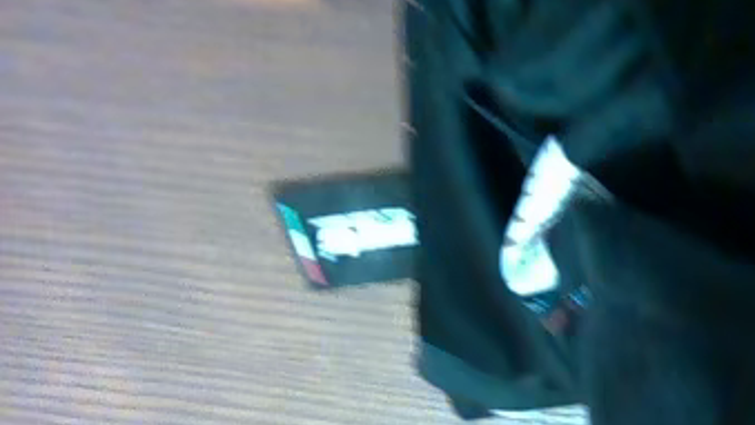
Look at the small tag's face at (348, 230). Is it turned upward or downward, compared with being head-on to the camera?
Downward.
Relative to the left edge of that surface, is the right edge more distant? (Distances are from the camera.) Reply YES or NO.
NO
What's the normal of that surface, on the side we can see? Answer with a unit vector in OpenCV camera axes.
x=-0.46, y=0.30, z=-0.84
